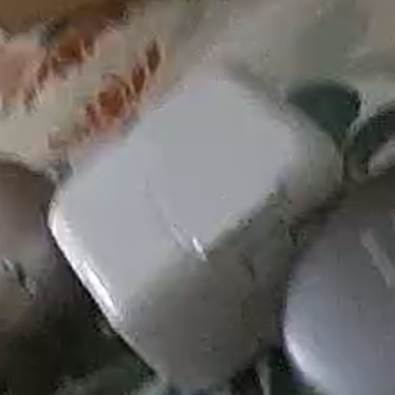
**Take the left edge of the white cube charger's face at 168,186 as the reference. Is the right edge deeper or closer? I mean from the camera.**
closer

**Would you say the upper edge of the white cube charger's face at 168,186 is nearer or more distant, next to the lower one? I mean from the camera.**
more distant

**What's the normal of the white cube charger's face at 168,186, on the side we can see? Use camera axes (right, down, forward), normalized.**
x=-0.51, y=-0.59, z=-0.62

